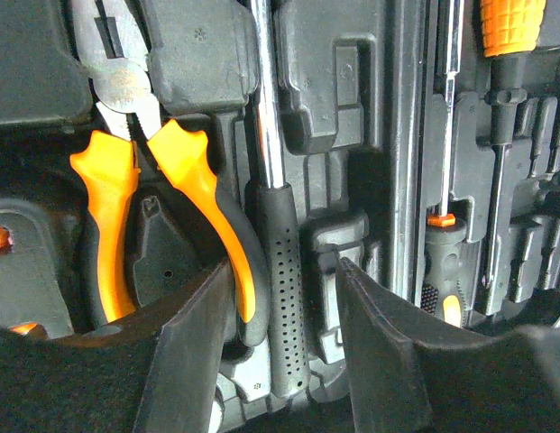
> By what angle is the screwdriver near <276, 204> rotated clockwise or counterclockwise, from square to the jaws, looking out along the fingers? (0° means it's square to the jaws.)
counterclockwise by 5°
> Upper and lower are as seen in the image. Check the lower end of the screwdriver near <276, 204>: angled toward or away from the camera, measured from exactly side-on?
away
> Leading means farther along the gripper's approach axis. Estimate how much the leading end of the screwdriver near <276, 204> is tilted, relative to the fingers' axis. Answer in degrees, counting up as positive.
60
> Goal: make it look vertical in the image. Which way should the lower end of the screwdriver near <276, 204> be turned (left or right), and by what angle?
turn it left by 5°
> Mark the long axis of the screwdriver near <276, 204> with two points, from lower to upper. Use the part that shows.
<294, 397> and <257, 0>
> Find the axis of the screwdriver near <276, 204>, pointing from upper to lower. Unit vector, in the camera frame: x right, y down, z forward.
(0.09, 0.94, 0.33)
